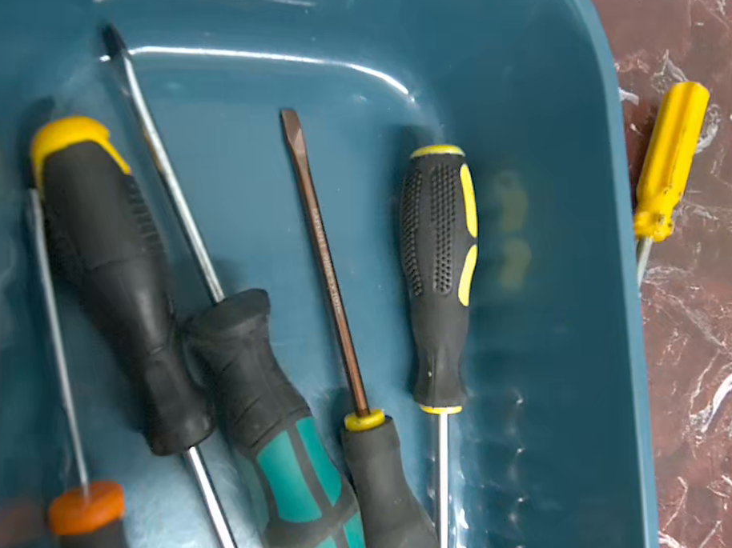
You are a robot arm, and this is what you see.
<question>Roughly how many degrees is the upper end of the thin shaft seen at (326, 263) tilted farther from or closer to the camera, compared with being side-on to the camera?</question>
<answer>4 deg farther from the camera</answer>
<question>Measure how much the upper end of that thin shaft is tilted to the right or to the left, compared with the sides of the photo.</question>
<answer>14 deg to the left</answer>
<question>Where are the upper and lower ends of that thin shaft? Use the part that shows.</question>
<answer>(287, 108) and (364, 414)</answer>
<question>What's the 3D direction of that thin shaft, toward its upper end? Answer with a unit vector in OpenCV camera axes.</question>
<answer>[-0.26, -0.97, 0.03]</answer>
